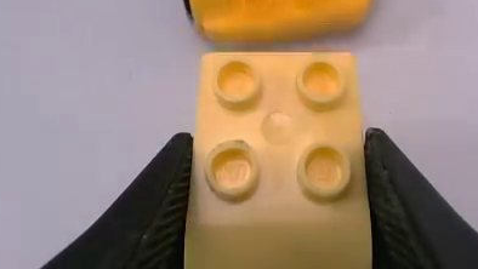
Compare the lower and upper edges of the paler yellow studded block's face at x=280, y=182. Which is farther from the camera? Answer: Upper
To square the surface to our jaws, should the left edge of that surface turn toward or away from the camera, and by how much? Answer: Turn it away from the camera by 1°
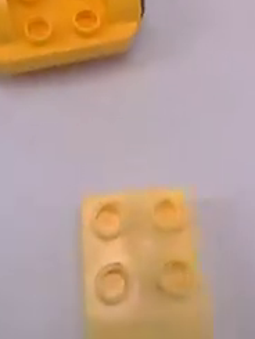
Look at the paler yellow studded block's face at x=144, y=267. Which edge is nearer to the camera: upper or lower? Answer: Lower
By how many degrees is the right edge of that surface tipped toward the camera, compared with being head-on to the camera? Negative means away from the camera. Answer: -6
